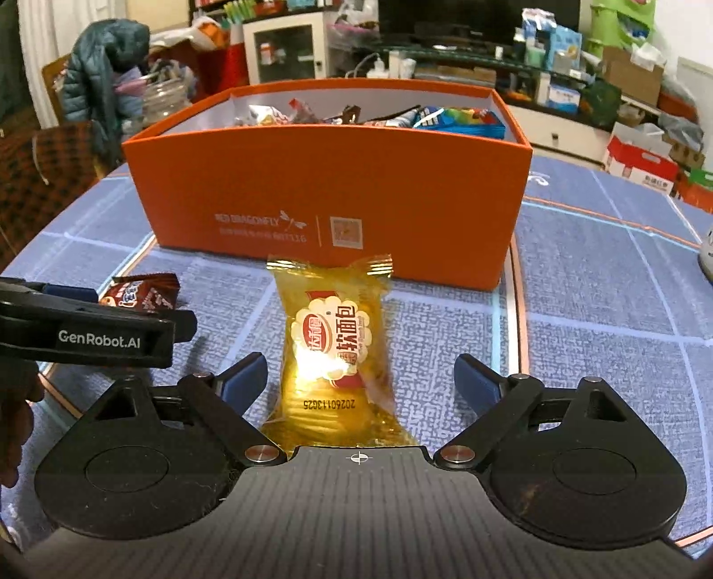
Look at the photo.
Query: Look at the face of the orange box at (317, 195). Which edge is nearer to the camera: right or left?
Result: right
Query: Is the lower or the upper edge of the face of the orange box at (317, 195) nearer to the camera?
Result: upper
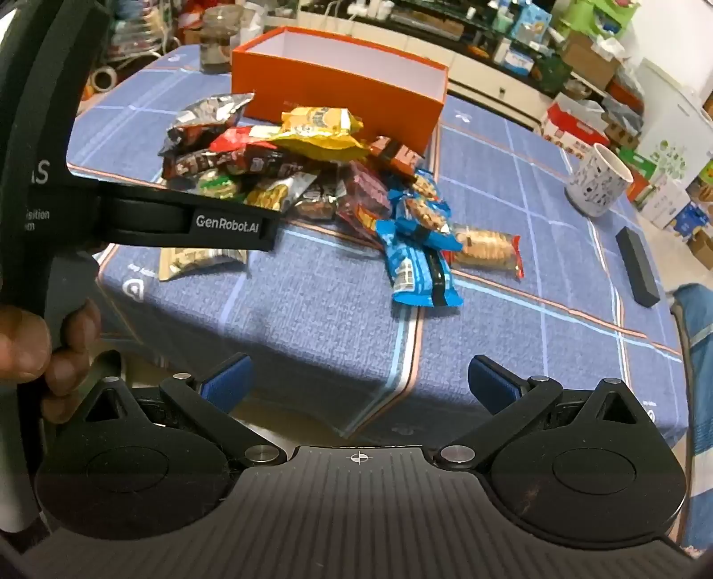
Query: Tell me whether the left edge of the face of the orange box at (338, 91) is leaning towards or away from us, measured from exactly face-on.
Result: away
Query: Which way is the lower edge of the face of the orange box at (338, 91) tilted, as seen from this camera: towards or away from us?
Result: away
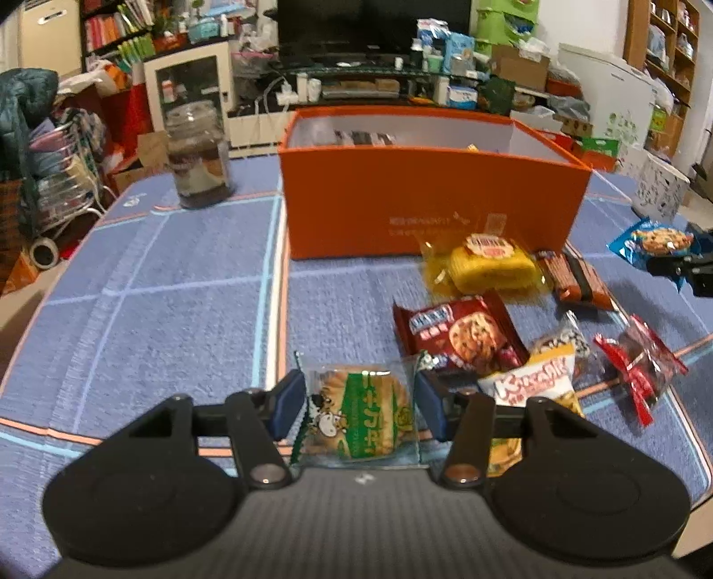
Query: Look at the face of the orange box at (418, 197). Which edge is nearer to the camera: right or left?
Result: left
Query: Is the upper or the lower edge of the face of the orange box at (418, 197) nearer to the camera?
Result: upper
